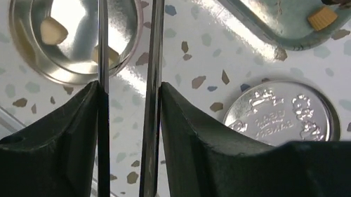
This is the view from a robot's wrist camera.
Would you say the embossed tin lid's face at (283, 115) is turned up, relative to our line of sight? Nope.
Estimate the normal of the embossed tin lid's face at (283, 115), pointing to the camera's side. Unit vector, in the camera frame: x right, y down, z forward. [0.06, 0.31, -0.95]
